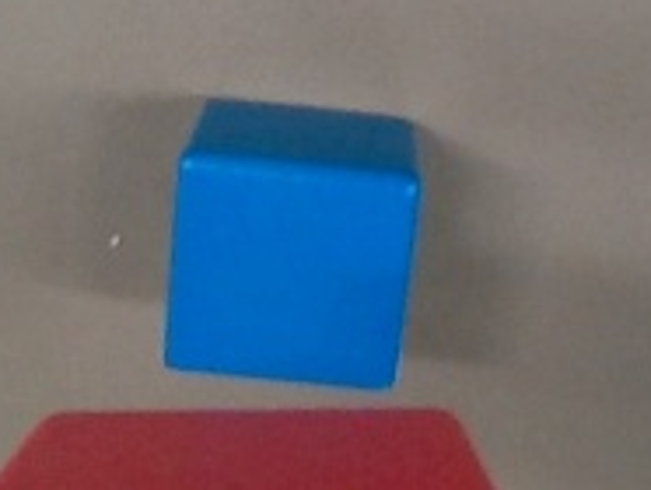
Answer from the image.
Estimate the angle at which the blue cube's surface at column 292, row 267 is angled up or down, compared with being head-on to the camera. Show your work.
Normal (right, down, forward): x=-0.04, y=0.35, z=-0.93
Result: down by 22 degrees
